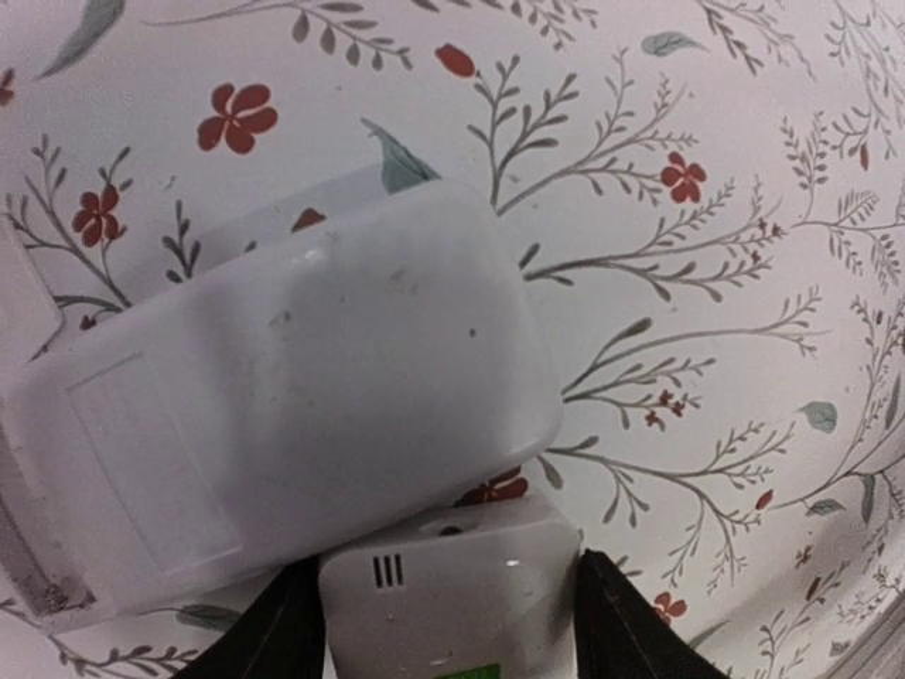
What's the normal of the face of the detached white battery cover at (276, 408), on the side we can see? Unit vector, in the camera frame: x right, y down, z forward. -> [0.22, 0.09, -0.97]
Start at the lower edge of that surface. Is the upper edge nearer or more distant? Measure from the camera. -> nearer
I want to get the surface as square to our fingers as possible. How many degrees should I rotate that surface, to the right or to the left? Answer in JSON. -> {"turn": "left", "degrees": 13}
